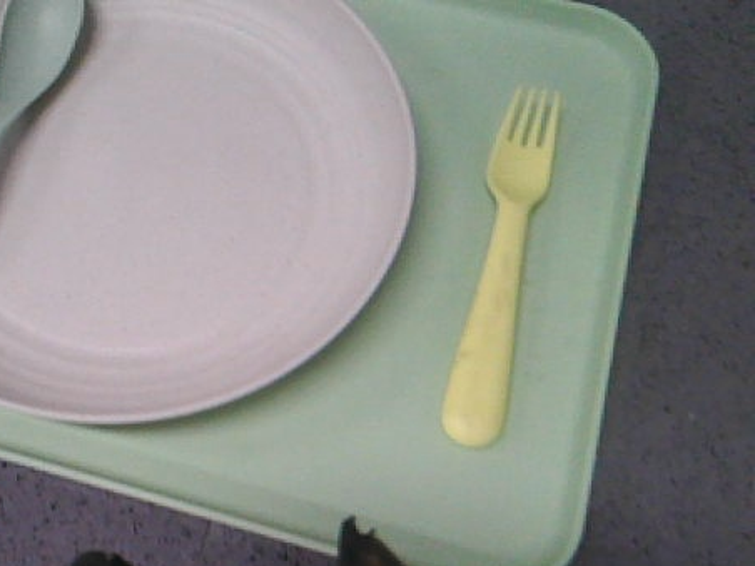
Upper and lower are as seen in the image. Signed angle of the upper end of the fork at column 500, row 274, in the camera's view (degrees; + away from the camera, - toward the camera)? 32
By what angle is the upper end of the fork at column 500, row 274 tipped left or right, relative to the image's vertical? 10 degrees right
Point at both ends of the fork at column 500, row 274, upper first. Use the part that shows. column 534, row 88 and column 469, row 446
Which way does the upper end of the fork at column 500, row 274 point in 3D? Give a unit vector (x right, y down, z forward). [0.19, -0.85, 0.49]
